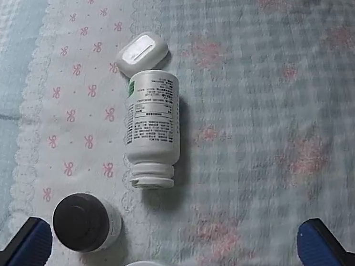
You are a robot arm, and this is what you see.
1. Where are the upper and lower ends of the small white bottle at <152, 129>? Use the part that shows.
<154, 69> and <151, 188>
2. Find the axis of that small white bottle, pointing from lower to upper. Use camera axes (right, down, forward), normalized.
[0.01, -0.97, 0.22]
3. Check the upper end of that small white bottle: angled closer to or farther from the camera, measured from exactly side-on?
Farther
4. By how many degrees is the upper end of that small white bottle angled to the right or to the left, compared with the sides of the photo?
1° right
